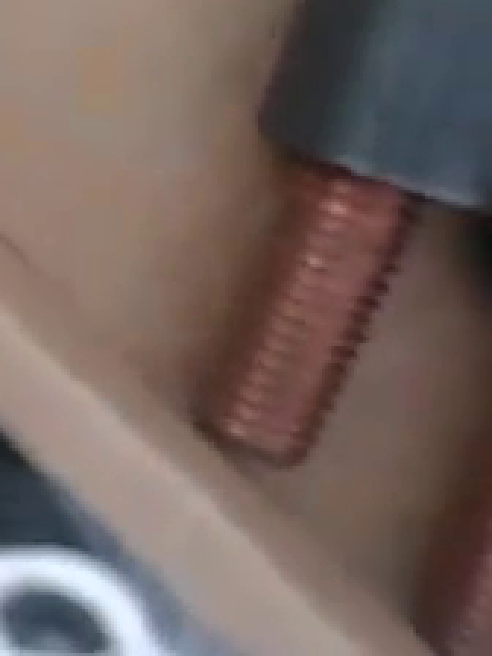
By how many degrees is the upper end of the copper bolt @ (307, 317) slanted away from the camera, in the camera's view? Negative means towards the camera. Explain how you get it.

Ends: upper (364, 175); lower (250, 460)
Axis, lower to upper (right, down, forward): [0.37, -0.89, -0.26]
Result: -14

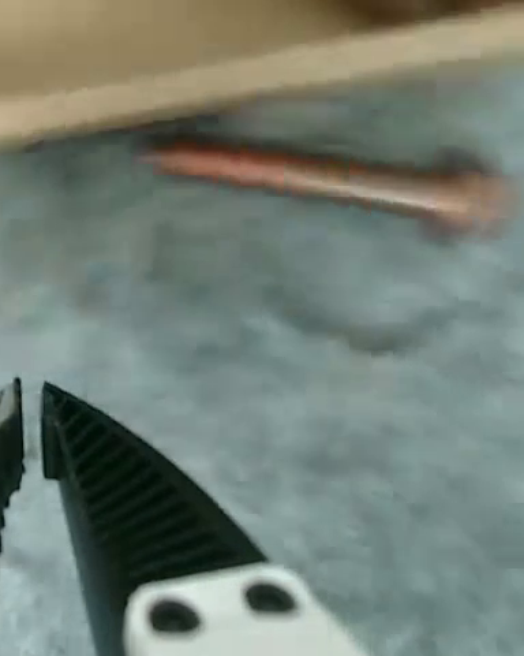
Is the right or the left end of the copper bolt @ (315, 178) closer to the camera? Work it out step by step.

Ends: right (510, 211); left (147, 151)
Axis, left to right (right, down, forward): [0.94, 0.15, 0.30]
Result: the left end

